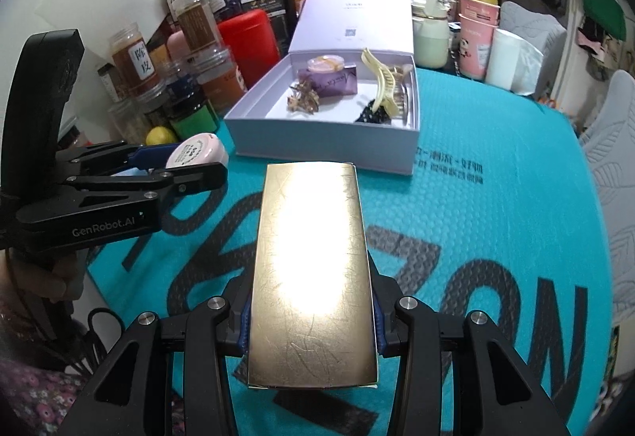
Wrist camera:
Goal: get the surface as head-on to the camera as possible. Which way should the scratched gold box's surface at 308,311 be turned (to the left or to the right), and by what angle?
turn it right by 2 degrees
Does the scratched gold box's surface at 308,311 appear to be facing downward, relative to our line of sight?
no
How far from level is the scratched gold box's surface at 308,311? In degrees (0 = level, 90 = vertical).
8 degrees
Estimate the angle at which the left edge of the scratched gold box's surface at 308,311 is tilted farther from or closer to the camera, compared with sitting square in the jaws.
farther by 1 degree
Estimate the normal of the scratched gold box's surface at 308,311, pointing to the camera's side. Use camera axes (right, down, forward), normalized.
[0.00, -0.51, -0.86]
